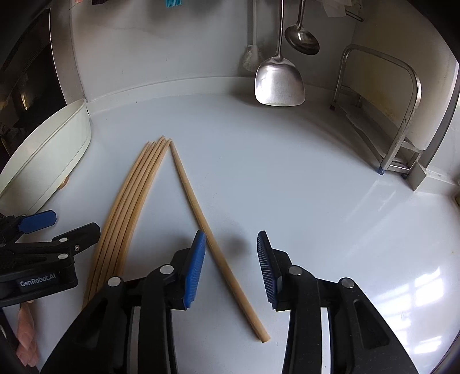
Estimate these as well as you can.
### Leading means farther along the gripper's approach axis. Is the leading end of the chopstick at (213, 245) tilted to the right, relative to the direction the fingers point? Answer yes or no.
no

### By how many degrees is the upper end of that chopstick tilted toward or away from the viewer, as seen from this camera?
34° away

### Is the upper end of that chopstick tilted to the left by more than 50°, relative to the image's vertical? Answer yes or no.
no

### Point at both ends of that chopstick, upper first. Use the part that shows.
(169, 142) and (266, 341)

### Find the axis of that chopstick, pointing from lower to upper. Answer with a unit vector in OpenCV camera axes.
[-0.44, -0.68, 0.59]

